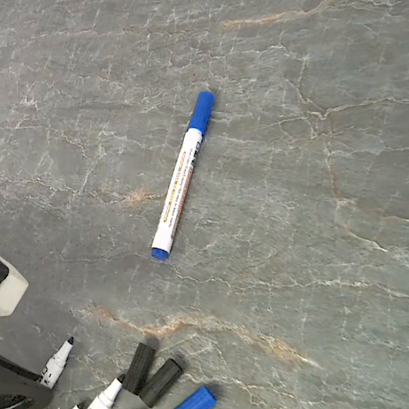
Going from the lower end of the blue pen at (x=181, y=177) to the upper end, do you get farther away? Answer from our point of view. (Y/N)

Y

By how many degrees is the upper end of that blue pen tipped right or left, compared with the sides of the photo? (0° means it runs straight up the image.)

17 degrees right

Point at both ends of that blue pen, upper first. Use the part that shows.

(x=207, y=90) and (x=157, y=258)

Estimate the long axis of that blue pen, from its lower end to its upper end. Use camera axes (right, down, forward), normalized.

(0.26, -0.91, 0.33)

